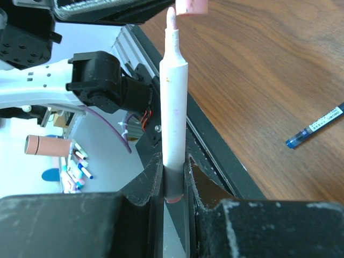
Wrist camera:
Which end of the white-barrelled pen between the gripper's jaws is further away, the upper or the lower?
Lower.
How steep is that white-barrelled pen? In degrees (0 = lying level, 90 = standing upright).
29°.
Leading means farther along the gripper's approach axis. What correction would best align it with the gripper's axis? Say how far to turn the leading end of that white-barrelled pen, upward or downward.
Turn it 70° down.
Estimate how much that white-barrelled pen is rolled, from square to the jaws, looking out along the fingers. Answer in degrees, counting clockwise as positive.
0
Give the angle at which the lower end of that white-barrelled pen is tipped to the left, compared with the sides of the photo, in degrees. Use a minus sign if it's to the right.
0
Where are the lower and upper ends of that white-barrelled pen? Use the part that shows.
(174, 202) and (173, 7)
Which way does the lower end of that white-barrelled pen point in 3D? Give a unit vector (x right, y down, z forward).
x=0.01, y=0.87, z=0.49
